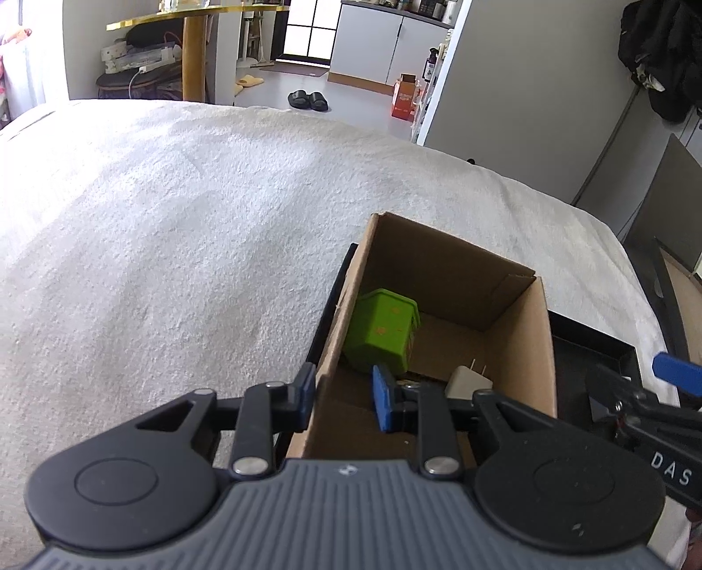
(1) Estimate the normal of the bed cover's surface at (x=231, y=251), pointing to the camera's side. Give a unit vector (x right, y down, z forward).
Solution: x=0.19, y=-0.66, z=-0.73
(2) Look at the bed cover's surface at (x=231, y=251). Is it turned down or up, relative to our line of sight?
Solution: Up.
